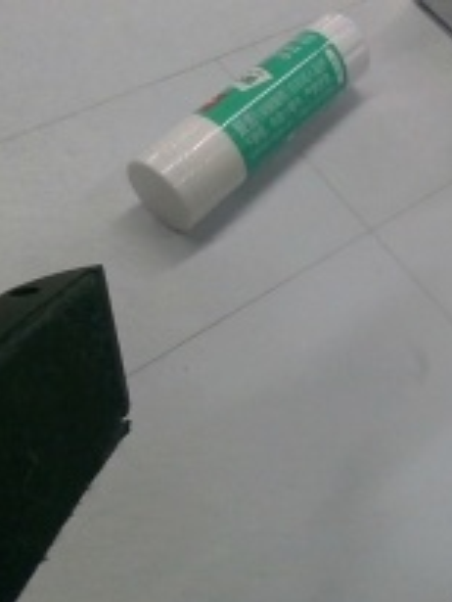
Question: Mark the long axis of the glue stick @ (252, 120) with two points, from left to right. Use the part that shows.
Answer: (147, 207) and (359, 31)

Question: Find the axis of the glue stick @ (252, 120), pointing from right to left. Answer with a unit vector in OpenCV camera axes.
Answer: (-0.65, 0.67, -0.35)

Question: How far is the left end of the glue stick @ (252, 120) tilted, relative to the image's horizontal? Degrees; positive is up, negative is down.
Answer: -40

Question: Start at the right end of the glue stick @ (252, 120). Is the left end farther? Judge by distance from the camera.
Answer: No

